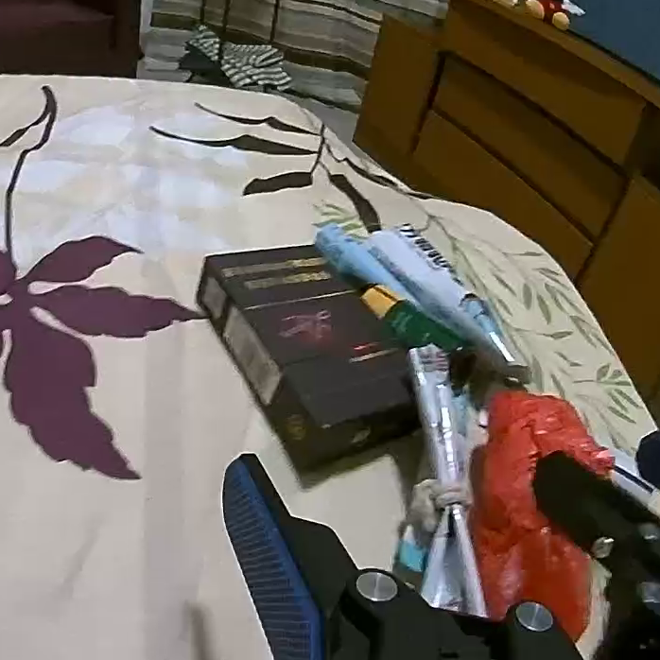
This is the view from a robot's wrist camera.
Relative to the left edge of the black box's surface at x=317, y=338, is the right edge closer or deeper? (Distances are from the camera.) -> deeper
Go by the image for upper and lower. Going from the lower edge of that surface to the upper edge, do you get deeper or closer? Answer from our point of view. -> deeper
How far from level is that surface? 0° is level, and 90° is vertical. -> 1 degree
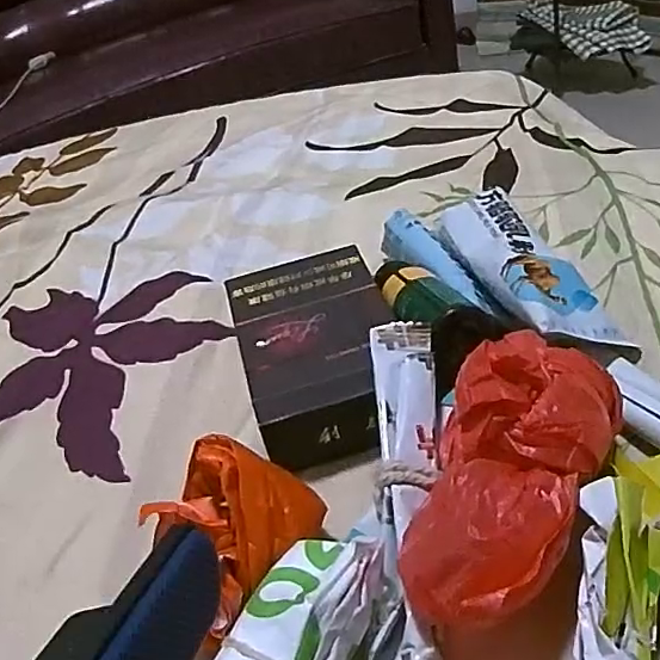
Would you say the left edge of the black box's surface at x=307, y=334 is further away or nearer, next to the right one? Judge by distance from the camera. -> further away
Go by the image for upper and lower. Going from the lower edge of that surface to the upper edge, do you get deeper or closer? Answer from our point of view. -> deeper
